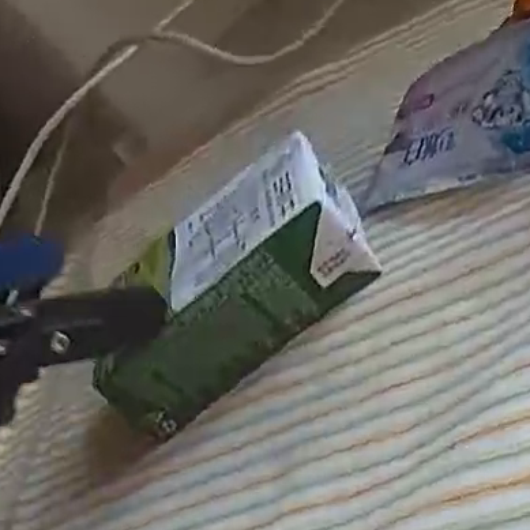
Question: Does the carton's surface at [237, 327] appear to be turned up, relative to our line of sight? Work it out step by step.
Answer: Normal (right, down, forward): x=0.09, y=0.49, z=-0.87
Result: Nope

